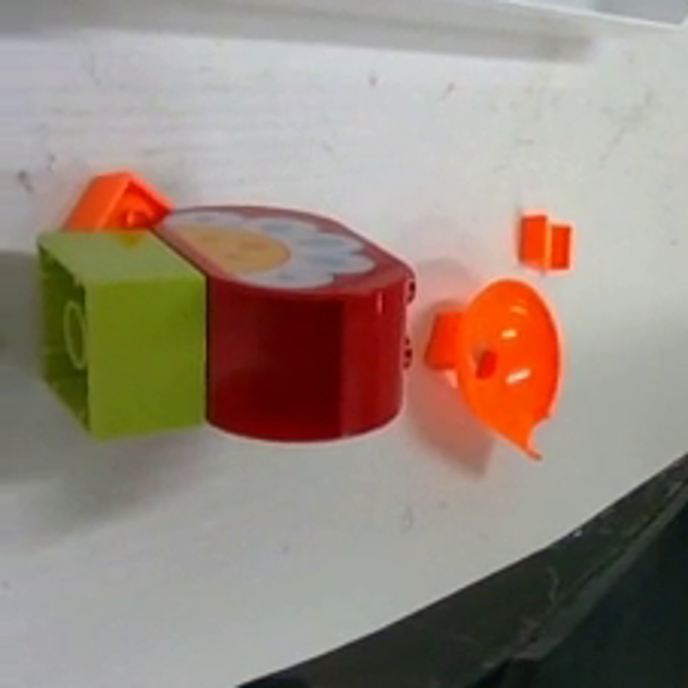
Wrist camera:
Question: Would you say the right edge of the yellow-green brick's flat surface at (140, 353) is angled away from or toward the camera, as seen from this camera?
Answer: Away from the camera

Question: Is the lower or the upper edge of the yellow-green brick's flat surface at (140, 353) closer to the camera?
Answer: The upper edge

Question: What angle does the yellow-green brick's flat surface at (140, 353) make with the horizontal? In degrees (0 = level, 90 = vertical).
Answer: 33°

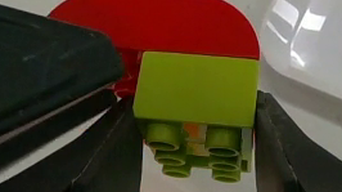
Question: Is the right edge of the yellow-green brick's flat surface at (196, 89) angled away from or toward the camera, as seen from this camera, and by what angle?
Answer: Toward the camera by 5°

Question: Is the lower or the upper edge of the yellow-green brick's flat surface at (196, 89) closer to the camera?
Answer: The lower edge

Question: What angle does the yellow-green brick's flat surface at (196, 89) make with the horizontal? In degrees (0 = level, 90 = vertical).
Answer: 22°

